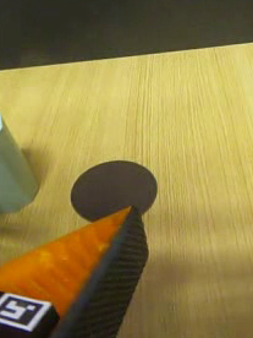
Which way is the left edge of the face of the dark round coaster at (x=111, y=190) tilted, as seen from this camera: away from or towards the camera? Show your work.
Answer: Normal (right, down, forward): [-0.23, -0.65, -0.72]
Result: away
